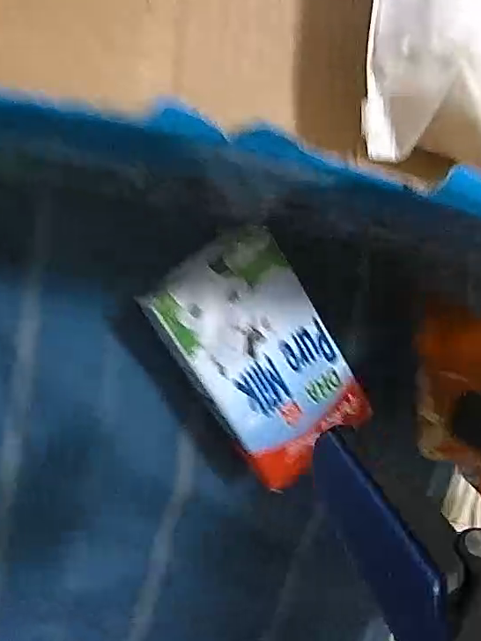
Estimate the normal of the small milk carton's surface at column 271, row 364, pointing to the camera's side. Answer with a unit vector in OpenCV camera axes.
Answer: [0.31, 0.11, -0.94]
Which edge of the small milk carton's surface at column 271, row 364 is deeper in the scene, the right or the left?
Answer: the right edge
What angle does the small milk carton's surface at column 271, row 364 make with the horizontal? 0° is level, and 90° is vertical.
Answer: 3°
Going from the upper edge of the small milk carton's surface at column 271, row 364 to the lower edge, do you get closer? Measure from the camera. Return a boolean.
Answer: false
